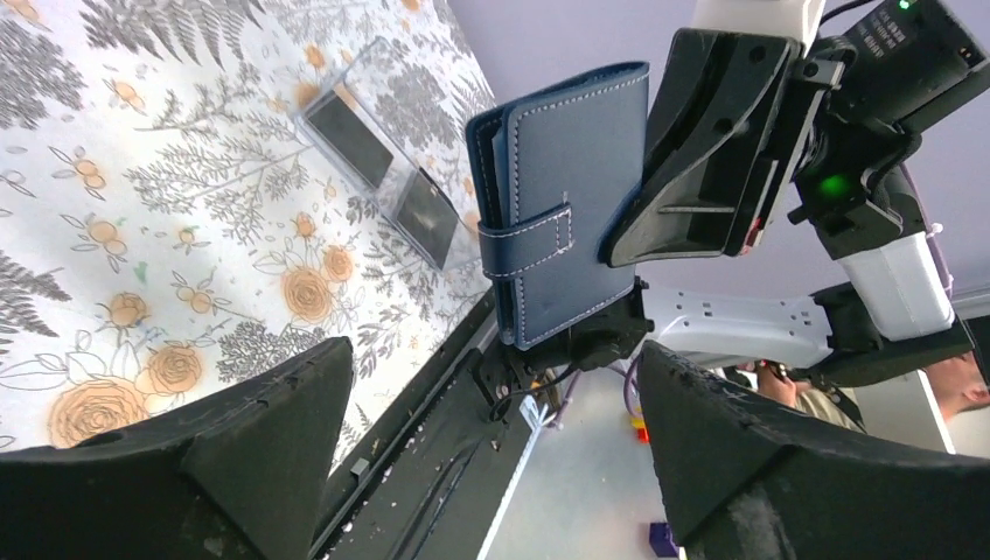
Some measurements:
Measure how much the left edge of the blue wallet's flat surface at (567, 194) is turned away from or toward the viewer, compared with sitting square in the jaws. toward by 36°
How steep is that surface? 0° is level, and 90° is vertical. 47°
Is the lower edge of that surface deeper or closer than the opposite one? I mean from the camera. deeper
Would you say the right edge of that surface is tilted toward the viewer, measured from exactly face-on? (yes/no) no
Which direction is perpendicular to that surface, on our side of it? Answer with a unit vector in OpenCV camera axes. x=0.59, y=0.45, z=-0.67
